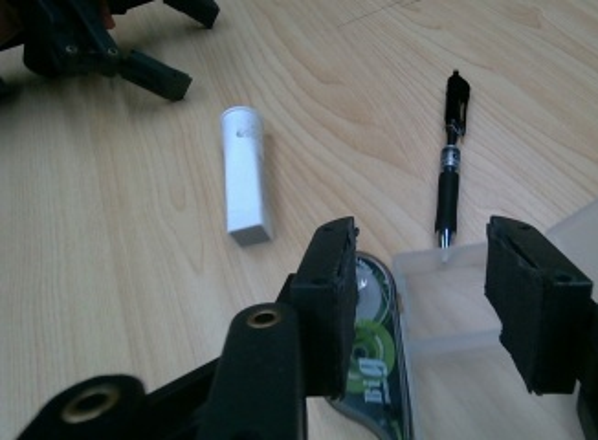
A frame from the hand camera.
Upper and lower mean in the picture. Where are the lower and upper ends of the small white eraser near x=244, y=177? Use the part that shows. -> x=250, y=244 and x=239, y=107
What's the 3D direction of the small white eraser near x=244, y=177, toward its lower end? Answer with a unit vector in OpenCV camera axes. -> [0.13, 0.83, -0.54]
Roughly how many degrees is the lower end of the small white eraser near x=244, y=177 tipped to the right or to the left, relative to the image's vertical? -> 5° to the right
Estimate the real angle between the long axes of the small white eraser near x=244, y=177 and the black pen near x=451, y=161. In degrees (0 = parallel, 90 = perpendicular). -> 23°
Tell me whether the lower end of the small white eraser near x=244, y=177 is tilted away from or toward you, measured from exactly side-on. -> Toward me
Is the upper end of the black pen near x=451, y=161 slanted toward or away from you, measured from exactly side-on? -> Away from me
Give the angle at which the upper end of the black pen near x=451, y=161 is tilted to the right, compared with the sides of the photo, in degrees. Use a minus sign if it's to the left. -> 5
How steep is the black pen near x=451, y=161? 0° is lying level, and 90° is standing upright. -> 1°
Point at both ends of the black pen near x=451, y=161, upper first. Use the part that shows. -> x=459, y=70 and x=442, y=246
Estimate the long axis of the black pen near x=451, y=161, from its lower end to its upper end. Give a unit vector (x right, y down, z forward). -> [0.27, -0.83, 0.49]
